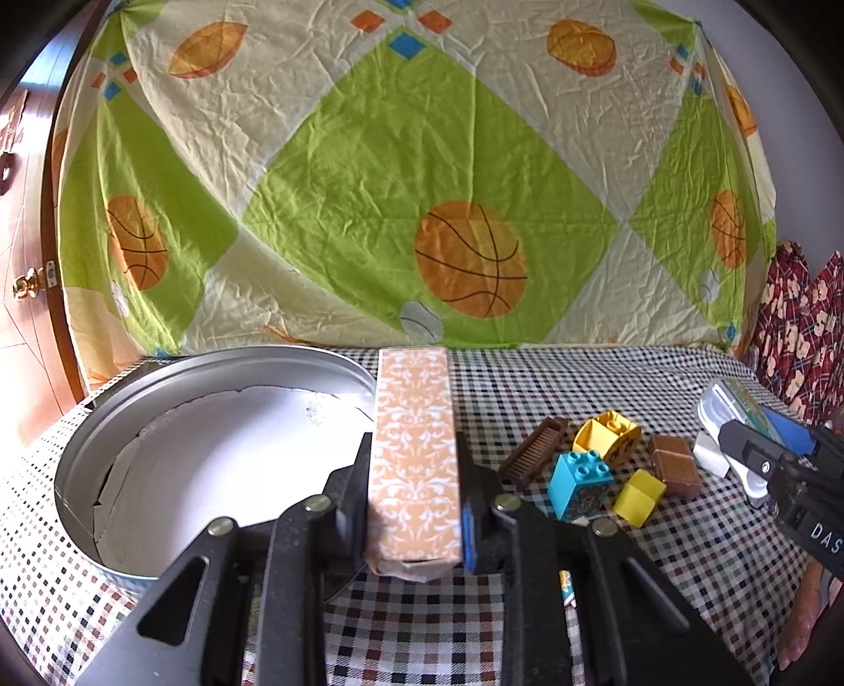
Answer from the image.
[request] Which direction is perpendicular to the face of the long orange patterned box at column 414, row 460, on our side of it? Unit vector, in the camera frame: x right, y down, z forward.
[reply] [-0.05, -0.72, -0.69]
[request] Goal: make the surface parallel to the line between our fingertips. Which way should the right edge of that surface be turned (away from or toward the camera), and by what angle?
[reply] Turn it away from the camera by 5°
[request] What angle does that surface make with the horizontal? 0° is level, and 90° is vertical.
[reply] 23°
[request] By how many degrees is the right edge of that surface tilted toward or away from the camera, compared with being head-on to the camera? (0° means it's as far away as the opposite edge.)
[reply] Toward the camera by 4°
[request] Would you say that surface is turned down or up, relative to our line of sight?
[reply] Up
